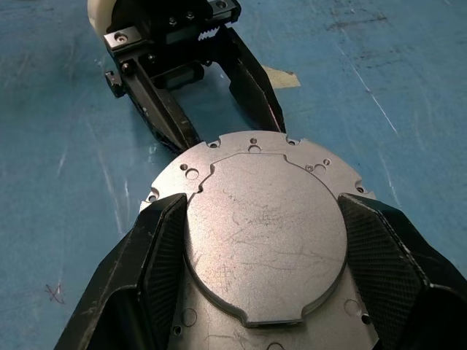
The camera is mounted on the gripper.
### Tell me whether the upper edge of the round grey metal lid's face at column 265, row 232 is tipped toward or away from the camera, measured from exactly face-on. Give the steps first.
Normal (right, down, forward): [0.01, -0.61, -0.79]
Result: Away

